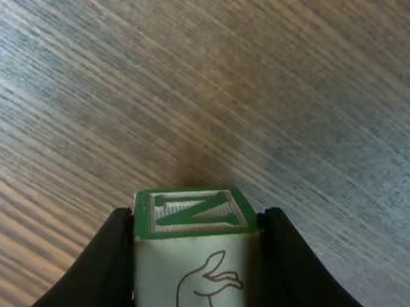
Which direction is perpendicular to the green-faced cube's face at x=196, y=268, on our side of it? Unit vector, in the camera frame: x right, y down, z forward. (0.11, 0.22, -0.97)
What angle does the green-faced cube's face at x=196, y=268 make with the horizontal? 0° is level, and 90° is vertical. 18°
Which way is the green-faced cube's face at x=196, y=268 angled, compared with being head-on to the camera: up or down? down
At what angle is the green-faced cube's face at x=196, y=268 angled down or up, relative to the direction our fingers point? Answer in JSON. {"direction": "up", "degrees": 22}
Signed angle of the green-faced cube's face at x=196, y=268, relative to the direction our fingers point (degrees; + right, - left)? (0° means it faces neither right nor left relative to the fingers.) 6
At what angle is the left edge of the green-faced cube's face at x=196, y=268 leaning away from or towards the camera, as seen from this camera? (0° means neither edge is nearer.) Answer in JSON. {"direction": "towards", "degrees": 6}
